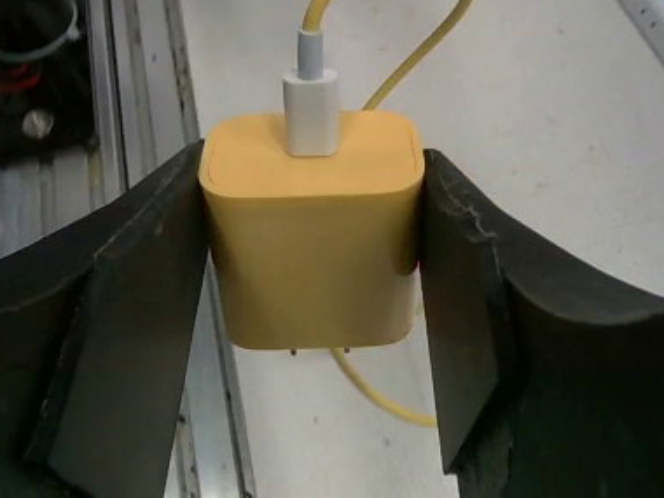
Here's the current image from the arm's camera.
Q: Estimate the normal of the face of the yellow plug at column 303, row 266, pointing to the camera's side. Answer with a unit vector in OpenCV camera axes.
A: x=0.00, y=0.70, z=-0.72
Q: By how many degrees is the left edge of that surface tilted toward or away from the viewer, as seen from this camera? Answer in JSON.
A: {"direction": "away", "degrees": 2}
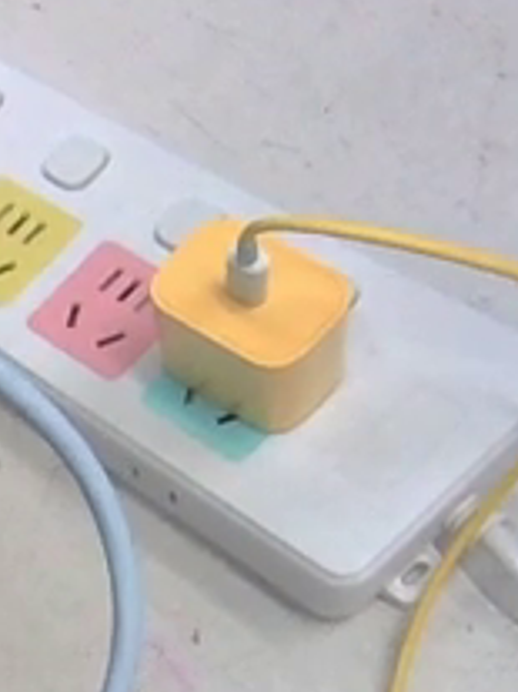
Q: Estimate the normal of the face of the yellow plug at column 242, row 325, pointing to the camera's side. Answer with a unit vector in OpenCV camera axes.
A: x=-0.02, y=-0.44, z=-0.90
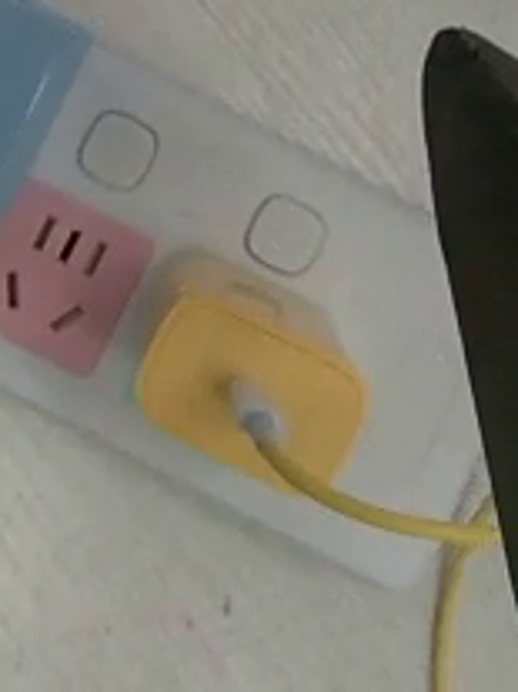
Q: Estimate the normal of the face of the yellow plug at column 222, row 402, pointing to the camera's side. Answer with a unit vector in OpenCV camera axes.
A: x=0.08, y=0.20, z=-0.98
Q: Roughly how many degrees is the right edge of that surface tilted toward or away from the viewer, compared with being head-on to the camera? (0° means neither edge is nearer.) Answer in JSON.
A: {"direction": "away", "degrees": 3}
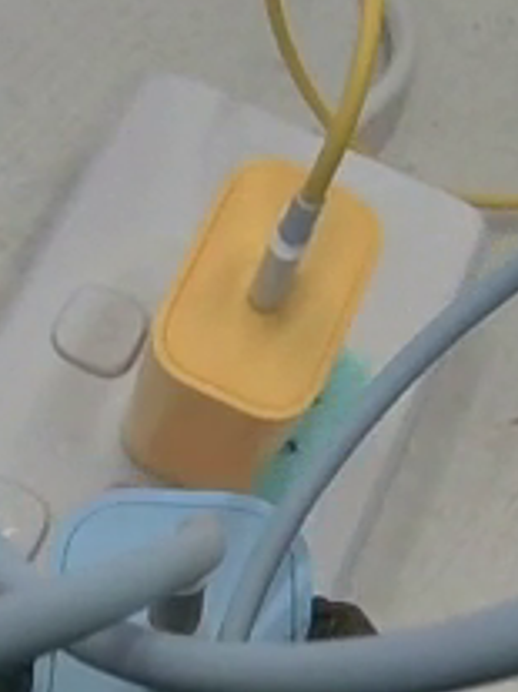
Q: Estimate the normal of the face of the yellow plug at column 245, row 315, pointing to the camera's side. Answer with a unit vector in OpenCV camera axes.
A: x=0.19, y=-0.40, z=-0.89
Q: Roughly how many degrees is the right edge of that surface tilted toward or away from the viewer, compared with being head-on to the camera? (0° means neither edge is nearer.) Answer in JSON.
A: {"direction": "away", "degrees": 12}
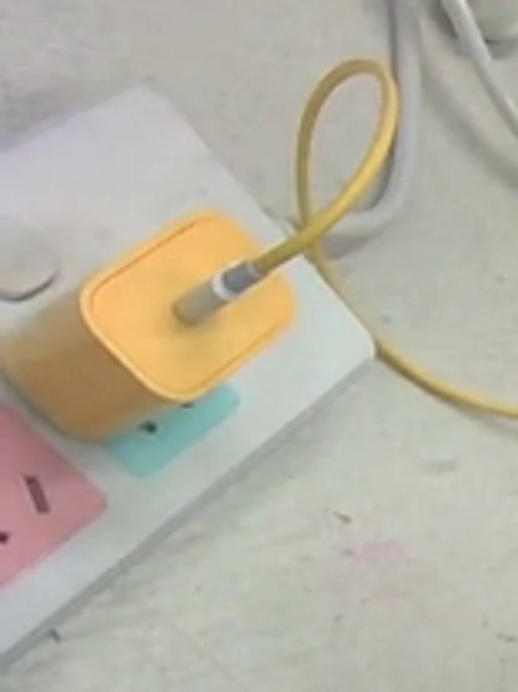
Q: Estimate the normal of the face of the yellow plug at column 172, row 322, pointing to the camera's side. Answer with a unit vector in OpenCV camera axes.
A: x=0.43, y=-0.28, z=-0.86
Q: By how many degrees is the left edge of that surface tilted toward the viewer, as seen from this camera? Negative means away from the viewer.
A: 24
